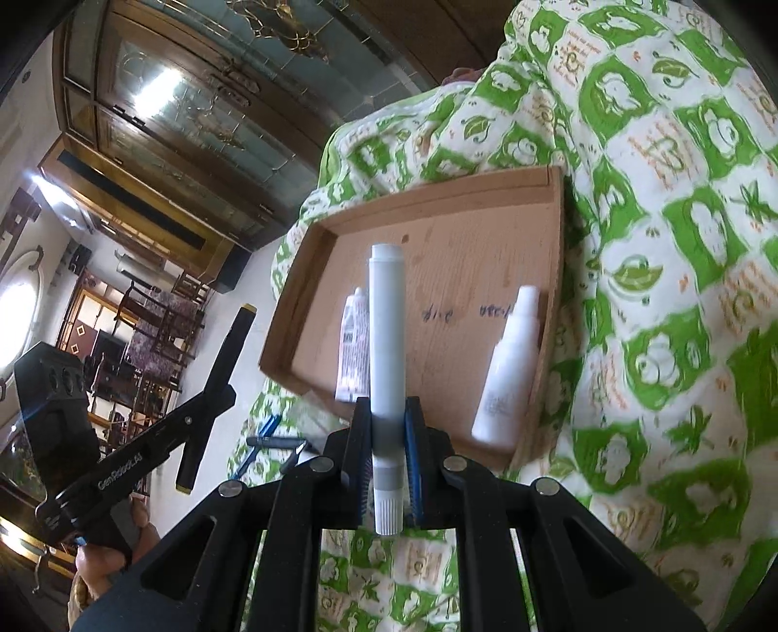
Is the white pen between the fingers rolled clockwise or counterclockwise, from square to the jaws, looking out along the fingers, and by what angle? counterclockwise by 1 degree
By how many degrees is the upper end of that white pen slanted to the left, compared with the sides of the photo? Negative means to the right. 0
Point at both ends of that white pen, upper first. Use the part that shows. (386, 243) and (388, 535)
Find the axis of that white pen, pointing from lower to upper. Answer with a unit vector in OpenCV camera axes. [-0.01, -1.00, -0.05]
